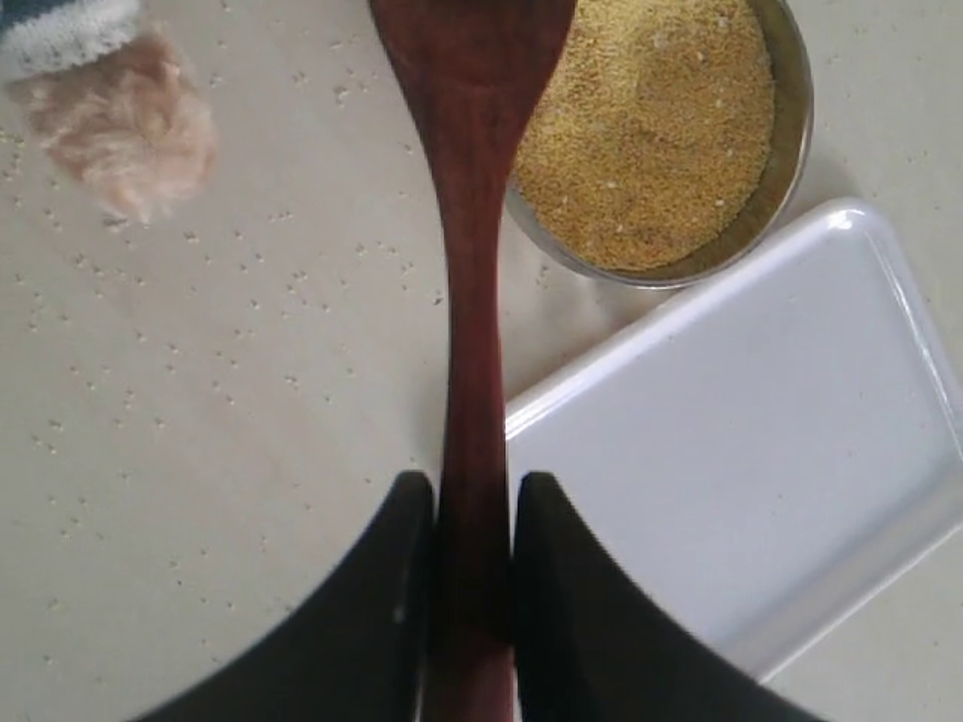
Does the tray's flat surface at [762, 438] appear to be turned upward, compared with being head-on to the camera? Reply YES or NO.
NO
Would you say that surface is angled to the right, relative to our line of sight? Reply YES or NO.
YES
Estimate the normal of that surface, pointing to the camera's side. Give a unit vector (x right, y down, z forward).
(0.27, 0.11, -0.96)
